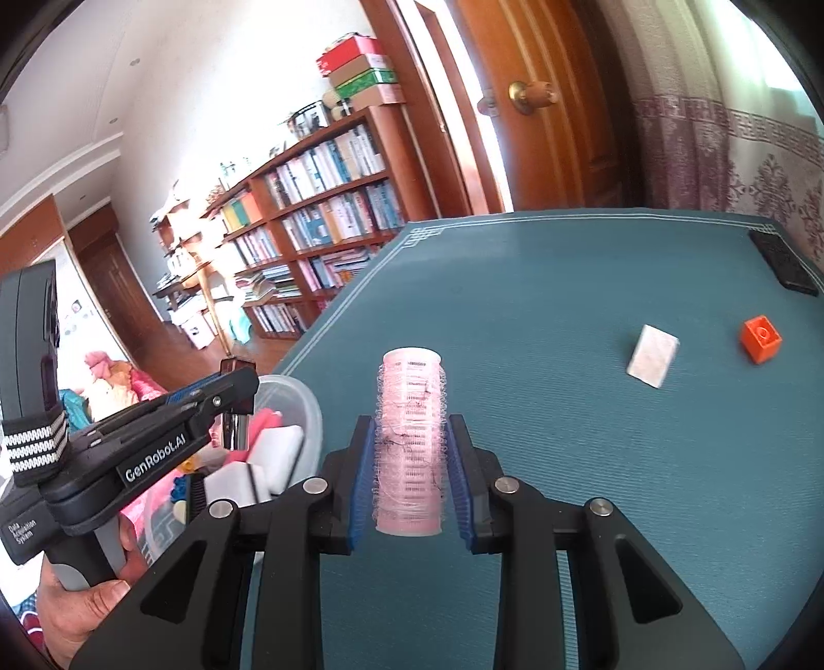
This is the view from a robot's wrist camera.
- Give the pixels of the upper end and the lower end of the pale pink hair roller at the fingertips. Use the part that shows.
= (x=414, y=347) and (x=404, y=536)
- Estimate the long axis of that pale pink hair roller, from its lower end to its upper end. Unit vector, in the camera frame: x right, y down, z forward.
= (0.04, -0.86, 0.51)
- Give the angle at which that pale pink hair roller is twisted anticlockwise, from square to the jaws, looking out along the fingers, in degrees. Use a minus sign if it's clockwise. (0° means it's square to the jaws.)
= -4
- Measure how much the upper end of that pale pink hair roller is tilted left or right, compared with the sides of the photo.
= right by 3 degrees
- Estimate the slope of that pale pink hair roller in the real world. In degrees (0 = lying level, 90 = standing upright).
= 21 degrees
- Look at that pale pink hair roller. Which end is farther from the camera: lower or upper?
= upper
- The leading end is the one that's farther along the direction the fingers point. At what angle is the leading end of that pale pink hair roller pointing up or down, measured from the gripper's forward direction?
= up by 46 degrees
